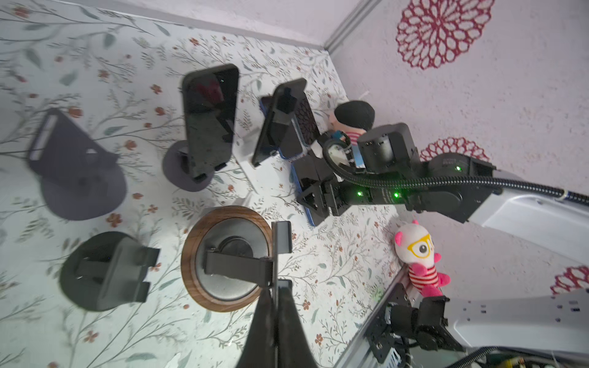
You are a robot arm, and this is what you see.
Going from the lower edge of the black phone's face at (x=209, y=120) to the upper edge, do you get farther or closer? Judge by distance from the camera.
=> Closer
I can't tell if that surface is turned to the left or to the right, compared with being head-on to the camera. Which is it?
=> Right
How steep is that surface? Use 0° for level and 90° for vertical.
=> 65 degrees
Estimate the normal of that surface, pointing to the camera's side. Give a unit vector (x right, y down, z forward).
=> x=0.74, y=0.64, z=-0.21
